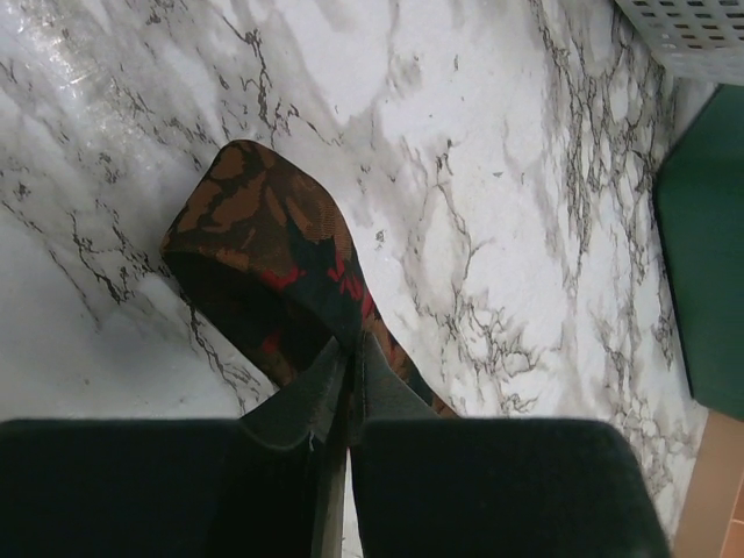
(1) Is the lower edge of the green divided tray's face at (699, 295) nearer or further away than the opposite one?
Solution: further away
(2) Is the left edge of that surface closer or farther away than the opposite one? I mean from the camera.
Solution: farther away
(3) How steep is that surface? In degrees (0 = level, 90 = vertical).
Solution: 84 degrees
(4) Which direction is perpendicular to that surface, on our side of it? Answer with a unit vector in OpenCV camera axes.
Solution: [-0.71, 0.66, -0.23]
